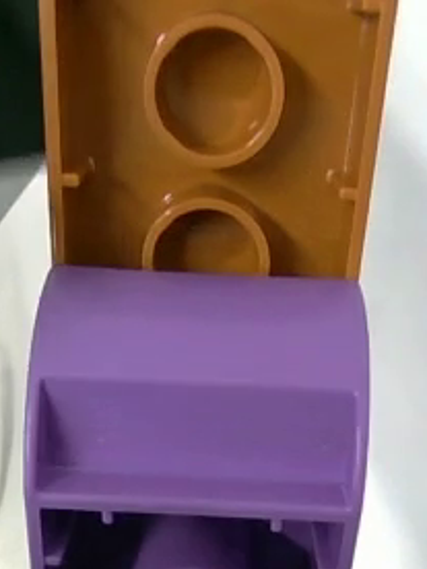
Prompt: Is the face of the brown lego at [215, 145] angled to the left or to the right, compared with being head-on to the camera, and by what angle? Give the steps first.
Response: Normal (right, down, forward): [-0.05, 0.25, -0.97]
Result: 3° left

